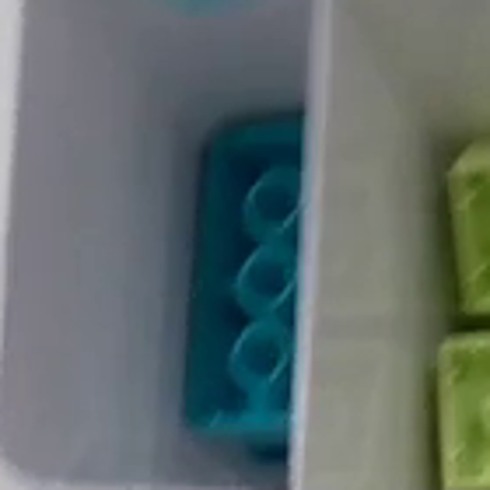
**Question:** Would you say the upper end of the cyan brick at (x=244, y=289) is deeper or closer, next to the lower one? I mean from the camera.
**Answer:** Deeper.

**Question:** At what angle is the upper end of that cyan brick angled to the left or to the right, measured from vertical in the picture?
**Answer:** Right by 1°.

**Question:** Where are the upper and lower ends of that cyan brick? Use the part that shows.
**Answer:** (x=248, y=105) and (x=240, y=462)

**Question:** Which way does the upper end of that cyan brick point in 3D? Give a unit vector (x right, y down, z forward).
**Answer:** [0.02, -0.95, 0.32]

